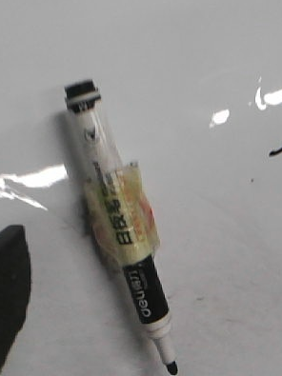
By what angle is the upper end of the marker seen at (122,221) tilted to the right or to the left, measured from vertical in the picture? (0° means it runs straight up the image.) left by 19 degrees
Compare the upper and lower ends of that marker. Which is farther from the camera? lower
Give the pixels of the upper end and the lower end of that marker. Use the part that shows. (74,83) and (174,374)
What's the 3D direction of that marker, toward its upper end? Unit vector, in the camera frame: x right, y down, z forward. [-0.32, -0.93, -0.20]
